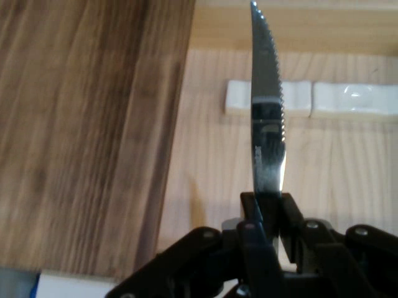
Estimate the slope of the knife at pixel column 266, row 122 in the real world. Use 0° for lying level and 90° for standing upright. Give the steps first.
Ends: upper column 263, row 0; lower column 269, row 239
Axis, lower to upper (right, down, forward): (-0.03, -1.00, -0.03)
Up: (-0.13, -0.32, -0.94)
Result: 21°.
